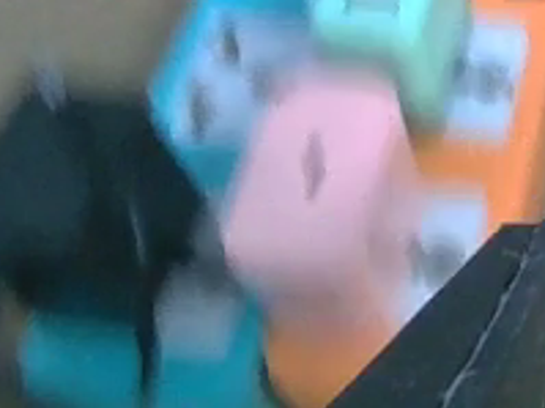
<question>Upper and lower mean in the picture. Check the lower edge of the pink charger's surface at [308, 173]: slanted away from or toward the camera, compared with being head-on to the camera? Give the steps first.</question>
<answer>Normal (right, down, forward): [-0.17, -0.38, -0.91]
Result: Toward the camera</answer>
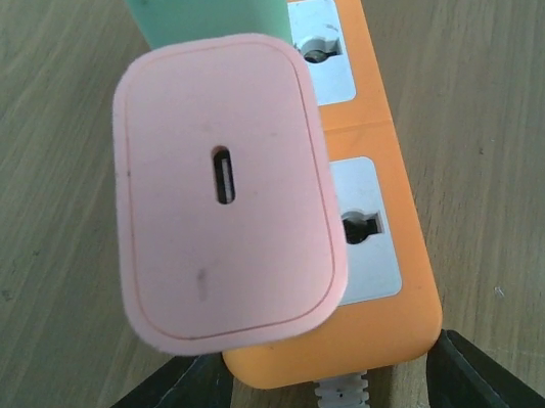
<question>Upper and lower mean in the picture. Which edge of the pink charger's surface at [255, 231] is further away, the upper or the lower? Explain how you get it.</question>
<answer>Normal (right, down, forward): [-0.08, -0.28, -0.96]
Result: The upper edge</answer>
